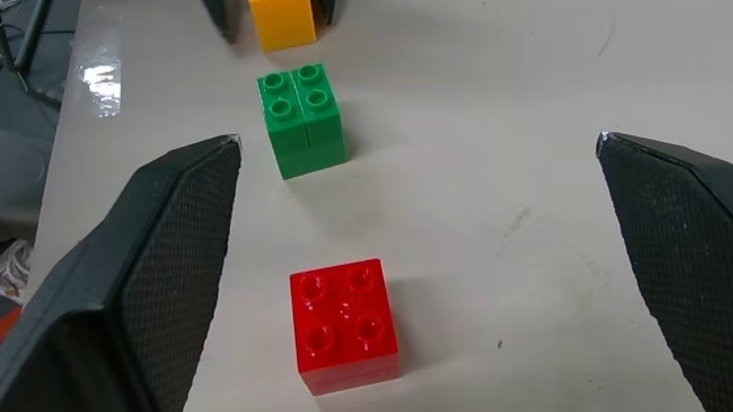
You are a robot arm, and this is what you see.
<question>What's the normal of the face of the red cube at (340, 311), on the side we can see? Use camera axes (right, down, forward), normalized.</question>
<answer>(-0.06, -0.51, -0.86)</answer>
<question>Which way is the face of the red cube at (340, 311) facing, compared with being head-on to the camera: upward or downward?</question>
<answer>Up.</answer>
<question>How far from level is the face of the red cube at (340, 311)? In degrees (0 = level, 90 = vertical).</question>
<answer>2 degrees.</answer>
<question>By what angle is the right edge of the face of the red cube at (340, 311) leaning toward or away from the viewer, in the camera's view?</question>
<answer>Toward by 6 degrees.</answer>
